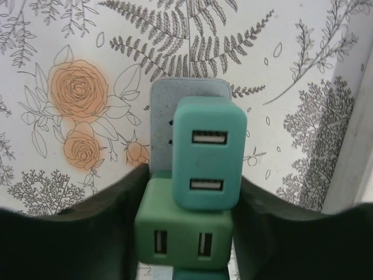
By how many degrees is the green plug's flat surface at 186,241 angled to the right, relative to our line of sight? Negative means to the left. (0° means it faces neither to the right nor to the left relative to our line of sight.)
-2
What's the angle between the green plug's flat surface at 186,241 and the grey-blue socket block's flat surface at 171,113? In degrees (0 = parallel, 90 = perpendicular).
1 deg
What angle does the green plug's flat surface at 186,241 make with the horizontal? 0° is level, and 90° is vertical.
0 deg
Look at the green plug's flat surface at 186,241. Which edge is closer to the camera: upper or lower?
upper
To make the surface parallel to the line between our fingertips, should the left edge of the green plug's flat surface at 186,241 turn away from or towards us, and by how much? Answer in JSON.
{"turn": "towards", "degrees": 1}
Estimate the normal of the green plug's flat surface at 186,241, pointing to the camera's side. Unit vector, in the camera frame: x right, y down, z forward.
x=-0.03, y=0.27, z=-0.96
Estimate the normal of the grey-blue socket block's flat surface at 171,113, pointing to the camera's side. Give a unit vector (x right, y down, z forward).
x=-0.04, y=0.25, z=-0.97
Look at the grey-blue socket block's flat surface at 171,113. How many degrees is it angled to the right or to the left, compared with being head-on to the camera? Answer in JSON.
{"direction": "left", "degrees": 6}
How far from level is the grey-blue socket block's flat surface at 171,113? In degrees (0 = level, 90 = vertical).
1 deg
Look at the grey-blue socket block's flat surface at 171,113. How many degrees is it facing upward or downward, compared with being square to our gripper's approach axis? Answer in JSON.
{"direction": "up", "degrees": 35}
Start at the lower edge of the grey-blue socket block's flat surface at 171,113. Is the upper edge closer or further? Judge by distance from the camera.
closer
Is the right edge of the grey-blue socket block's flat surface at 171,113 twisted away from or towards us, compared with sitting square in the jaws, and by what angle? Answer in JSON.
{"direction": "towards", "degrees": 2}
